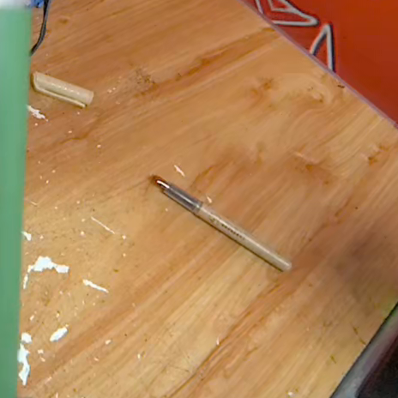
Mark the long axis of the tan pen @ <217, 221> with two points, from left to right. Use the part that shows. <152, 177> and <289, 269>
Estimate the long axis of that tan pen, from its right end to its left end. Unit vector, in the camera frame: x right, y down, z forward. [-0.83, -0.54, -0.15]
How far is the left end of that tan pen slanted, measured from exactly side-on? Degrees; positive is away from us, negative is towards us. -11
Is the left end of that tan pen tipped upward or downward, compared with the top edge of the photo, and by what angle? 34 degrees up
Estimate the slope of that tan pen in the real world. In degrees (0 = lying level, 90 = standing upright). 0 degrees
